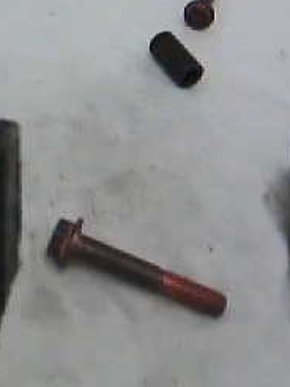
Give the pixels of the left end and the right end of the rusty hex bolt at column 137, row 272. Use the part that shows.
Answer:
column 51, row 236 and column 225, row 308
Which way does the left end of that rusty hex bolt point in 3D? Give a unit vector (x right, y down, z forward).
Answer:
x=-0.92, y=-0.37, z=-0.11
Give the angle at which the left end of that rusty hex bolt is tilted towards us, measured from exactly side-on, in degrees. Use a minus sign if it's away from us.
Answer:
8
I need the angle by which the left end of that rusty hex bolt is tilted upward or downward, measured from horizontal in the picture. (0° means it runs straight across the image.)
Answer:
Upward by 23°
